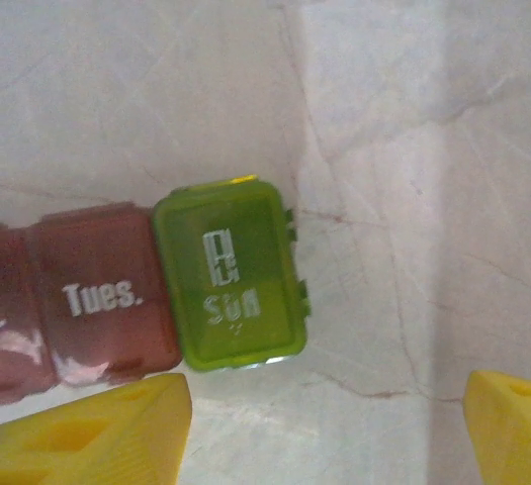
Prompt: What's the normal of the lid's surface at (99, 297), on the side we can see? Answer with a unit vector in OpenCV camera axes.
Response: [-0.06, 0.14, -0.99]

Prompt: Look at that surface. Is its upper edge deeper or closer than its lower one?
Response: Closer

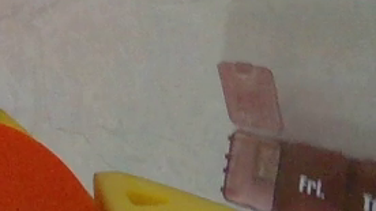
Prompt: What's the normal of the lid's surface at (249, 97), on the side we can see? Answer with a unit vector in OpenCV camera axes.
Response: [-0.51, 0.53, -0.68]

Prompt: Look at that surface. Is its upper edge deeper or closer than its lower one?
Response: Closer

